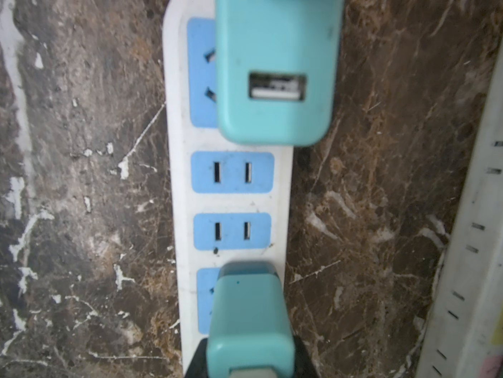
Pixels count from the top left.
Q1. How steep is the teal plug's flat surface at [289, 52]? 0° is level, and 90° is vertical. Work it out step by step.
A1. Normal (right, down, forward): x=0.10, y=0.28, z=-0.95
Up: x=0.12, y=0.19, z=-0.97
Result: 5°

